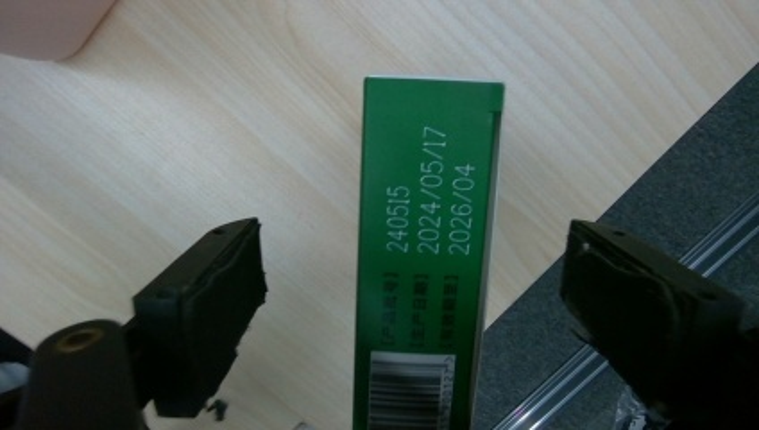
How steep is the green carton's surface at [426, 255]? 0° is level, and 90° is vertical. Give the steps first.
Normal (right, down, forward): x=-0.02, y=0.19, z=-0.98
Up: x=0.03, y=0.19, z=-0.98
Result: 3 degrees

